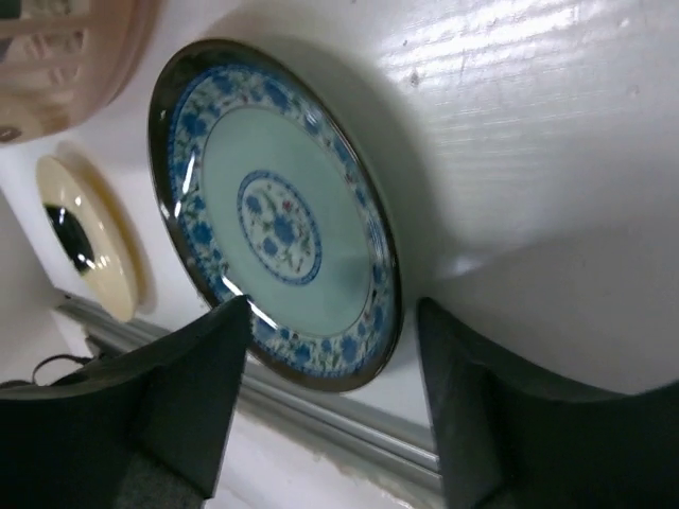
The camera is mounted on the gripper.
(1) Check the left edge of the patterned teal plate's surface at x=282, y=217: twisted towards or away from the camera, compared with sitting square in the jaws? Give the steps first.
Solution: Normal (right, down, forward): [-0.63, 0.42, -0.65]
Line between the fingertips: [1.00, 0.00, -0.03]
Result: away from the camera
